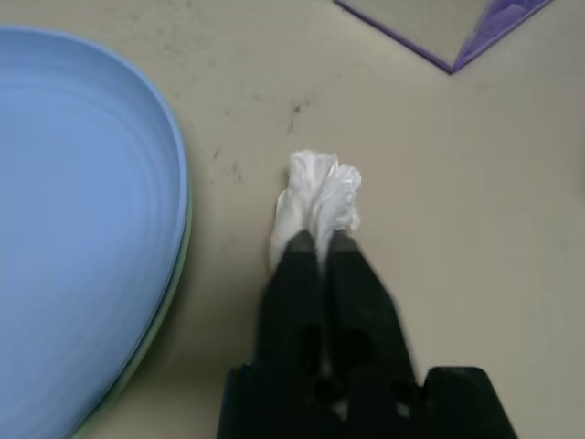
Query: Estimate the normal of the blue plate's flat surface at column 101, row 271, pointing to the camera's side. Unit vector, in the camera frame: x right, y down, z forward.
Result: (0.03, -0.36, -0.93)
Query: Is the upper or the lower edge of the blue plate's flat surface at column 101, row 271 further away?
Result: The upper edge.
